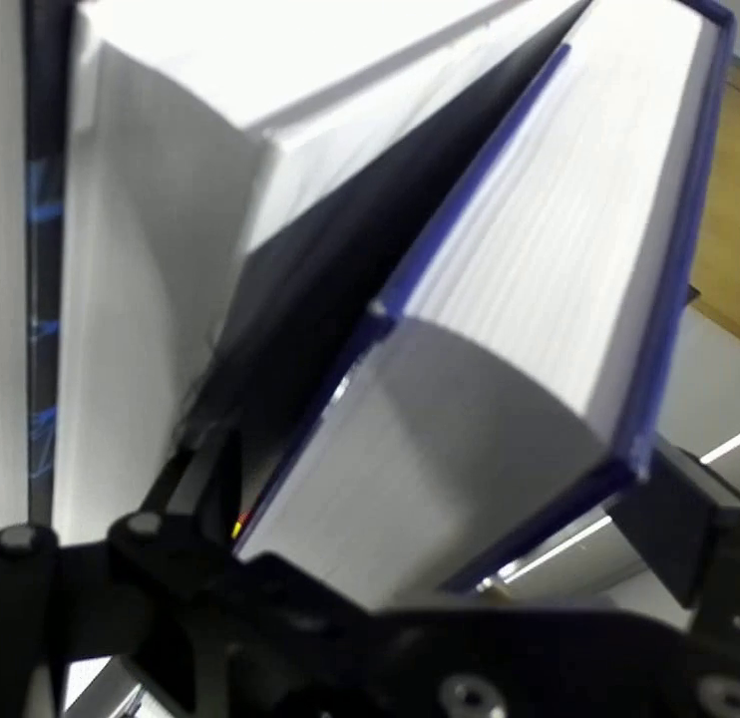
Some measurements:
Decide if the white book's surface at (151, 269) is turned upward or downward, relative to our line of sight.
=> Downward
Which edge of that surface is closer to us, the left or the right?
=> The right edge
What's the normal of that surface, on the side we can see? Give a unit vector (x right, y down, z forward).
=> x=-0.51, y=0.52, z=-0.68
